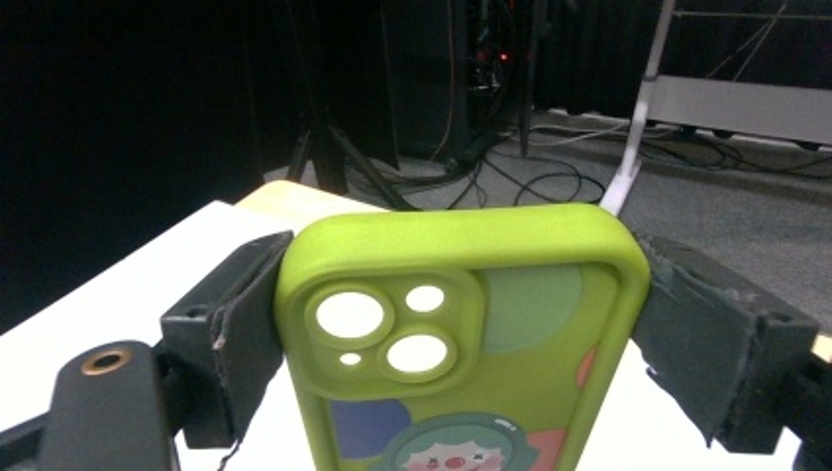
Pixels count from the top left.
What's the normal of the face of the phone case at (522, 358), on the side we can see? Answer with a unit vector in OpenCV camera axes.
[0.09, 0.49, -0.87]
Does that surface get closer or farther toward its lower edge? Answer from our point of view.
Farther
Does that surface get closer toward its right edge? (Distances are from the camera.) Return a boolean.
False
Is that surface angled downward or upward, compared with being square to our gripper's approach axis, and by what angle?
Downward by 11 deg
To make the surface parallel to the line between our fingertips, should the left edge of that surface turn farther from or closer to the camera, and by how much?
Turn it farther from the camera by 5 deg
